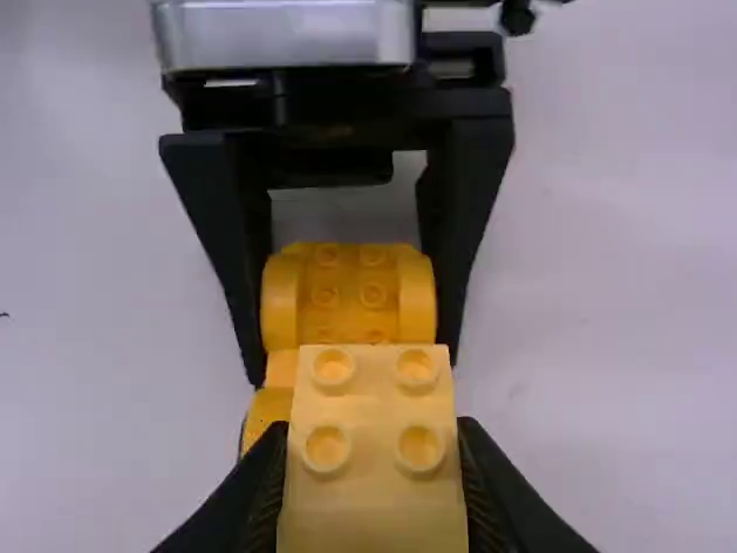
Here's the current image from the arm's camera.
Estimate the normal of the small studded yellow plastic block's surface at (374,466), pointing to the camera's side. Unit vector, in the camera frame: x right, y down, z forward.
[0.00, -0.62, -0.78]

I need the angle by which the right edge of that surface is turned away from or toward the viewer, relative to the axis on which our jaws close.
1° away from the viewer

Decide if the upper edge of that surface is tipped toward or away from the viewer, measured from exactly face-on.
away from the viewer

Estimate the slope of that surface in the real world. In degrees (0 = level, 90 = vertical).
8°

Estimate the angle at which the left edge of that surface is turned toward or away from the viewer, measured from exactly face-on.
0°

